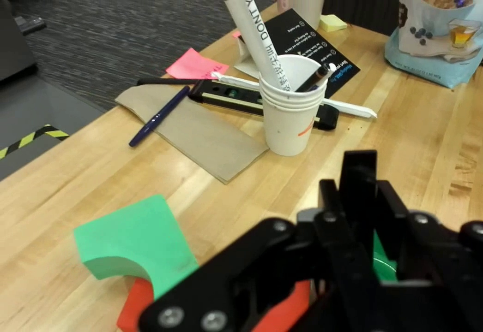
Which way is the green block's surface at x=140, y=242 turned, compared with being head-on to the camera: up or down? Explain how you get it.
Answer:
Normal (right, down, forward): x=-0.05, y=-0.66, z=-0.75
Result: up
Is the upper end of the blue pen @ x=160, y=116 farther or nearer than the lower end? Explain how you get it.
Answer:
Ends: upper x=189, y=87; lower x=130, y=146
Axis, lower to upper (right, down, forward): x=0.44, y=-0.69, z=0.58
Result: farther
